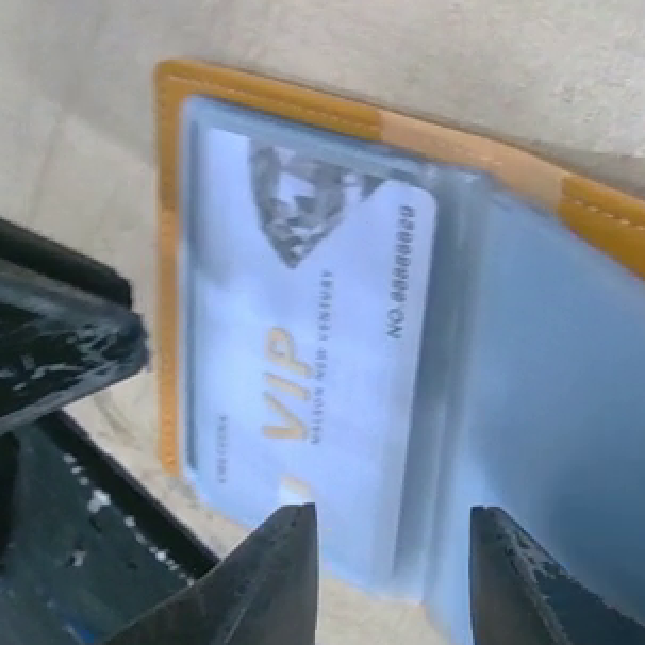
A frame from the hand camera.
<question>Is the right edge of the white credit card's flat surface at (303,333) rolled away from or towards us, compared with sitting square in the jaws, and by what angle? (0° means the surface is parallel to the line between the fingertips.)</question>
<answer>37 deg towards</answer>
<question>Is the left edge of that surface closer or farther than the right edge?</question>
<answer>farther</answer>
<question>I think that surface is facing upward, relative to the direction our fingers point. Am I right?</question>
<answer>yes</answer>
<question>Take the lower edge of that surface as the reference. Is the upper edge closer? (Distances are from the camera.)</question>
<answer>yes</answer>
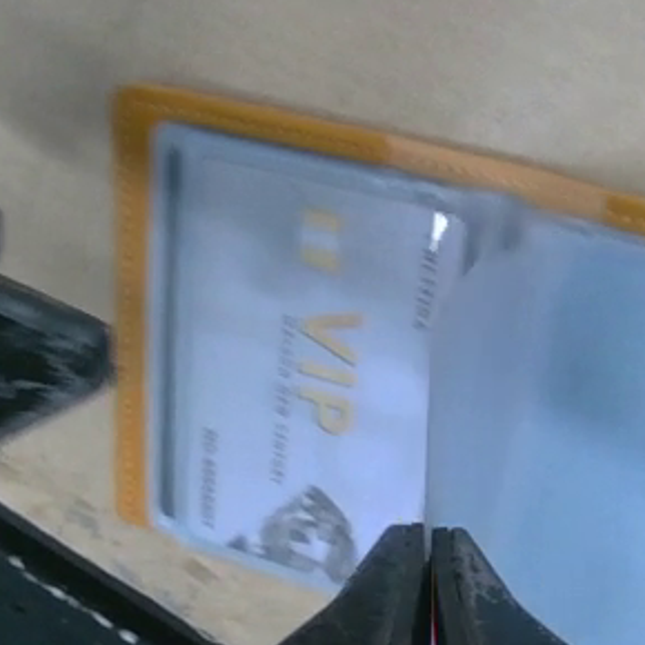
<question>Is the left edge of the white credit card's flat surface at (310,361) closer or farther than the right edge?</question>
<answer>farther</answer>
